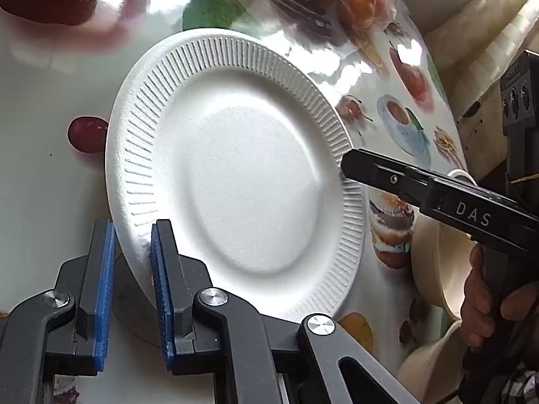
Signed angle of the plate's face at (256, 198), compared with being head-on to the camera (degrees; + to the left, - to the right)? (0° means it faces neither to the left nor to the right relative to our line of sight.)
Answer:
-42
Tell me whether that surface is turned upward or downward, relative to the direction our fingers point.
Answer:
up
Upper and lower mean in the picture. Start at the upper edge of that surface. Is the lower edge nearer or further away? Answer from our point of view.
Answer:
nearer
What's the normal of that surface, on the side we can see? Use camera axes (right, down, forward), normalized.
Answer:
x=0.68, y=-0.20, z=-0.71
